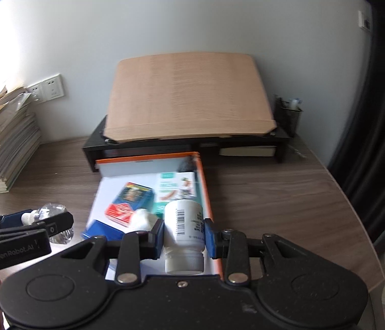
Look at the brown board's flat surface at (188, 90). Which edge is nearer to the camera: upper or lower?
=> the lower edge
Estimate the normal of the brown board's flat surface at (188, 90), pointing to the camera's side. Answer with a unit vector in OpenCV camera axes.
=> (0.01, -0.27, -0.96)
